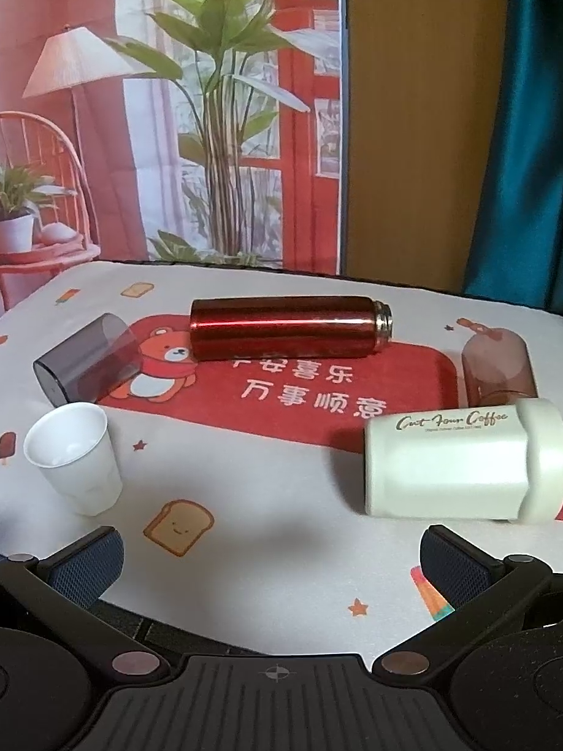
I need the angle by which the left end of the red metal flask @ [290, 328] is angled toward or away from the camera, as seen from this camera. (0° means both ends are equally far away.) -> 1° toward
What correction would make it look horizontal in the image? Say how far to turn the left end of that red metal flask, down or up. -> turn it 2° up
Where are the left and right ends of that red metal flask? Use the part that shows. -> [190, 333] and [391, 327]
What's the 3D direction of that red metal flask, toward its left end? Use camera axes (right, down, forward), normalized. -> [-1.00, 0.03, 0.01]
